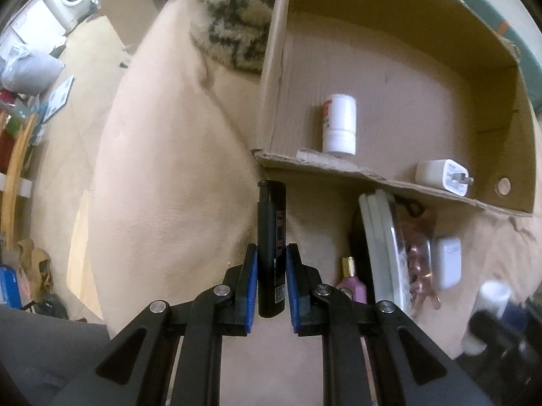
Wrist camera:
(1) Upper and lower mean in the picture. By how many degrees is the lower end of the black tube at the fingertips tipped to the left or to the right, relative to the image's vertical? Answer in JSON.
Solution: {"direction": "left", "degrees": 1}
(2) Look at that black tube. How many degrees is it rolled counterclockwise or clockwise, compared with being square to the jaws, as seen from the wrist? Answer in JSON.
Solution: {"direction": "CW", "degrees": 1}
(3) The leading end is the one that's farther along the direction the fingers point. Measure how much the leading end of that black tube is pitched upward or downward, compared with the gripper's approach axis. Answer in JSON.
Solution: {"direction": "up", "degrees": 66}
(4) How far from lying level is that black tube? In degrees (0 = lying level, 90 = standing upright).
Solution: 2 degrees
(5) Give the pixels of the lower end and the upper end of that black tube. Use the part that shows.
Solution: column 270, row 318 and column 272, row 180
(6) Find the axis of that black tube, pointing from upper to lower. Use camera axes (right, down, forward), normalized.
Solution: [-0.01, 0.99, -0.11]
